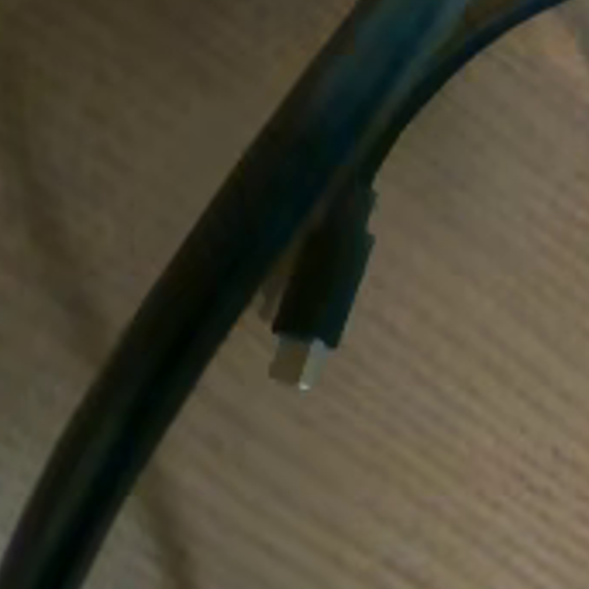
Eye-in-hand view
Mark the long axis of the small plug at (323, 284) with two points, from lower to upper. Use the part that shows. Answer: (287, 383) and (360, 184)
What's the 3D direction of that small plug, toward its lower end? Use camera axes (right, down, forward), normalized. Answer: x=-0.33, y=0.94, z=-0.01
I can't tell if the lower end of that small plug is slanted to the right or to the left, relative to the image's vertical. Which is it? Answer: left
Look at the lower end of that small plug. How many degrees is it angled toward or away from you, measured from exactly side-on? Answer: 2° toward
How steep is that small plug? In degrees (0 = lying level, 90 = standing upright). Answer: 1°
